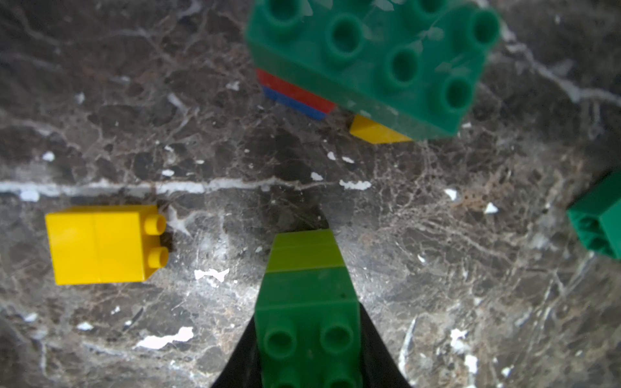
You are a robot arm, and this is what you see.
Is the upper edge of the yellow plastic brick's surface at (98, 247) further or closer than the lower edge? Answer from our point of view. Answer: closer
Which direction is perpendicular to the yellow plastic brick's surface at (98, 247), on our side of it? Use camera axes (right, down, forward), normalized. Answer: x=0.11, y=0.16, z=-0.98
